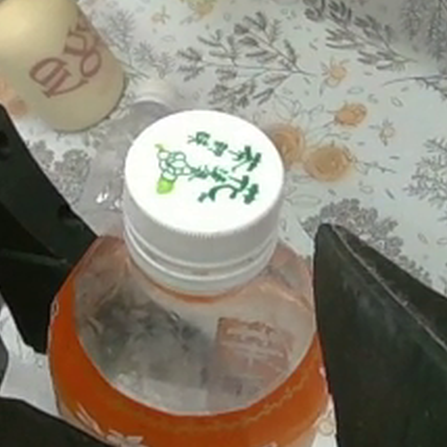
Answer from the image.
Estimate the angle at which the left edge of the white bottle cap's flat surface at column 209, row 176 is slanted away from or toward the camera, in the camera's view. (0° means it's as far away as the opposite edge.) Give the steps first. Normal (right, down, forward): [-0.03, -0.53, -0.85]
Result: away by 3 degrees
